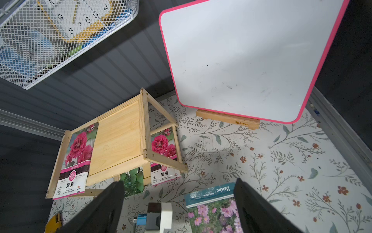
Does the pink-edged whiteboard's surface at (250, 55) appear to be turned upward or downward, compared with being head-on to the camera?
down

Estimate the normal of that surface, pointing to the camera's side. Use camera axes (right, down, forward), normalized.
x=-0.47, y=0.61, z=-0.64

